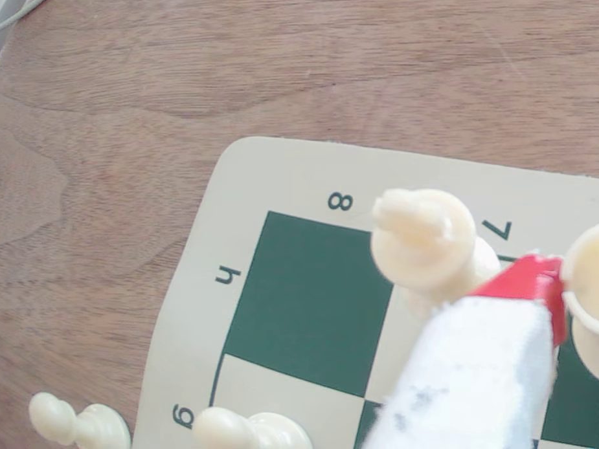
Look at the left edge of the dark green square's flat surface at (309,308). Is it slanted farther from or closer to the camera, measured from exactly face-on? farther
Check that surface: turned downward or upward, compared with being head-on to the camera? up
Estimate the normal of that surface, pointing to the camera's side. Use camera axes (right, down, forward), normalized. (-0.39, -0.42, -0.82)
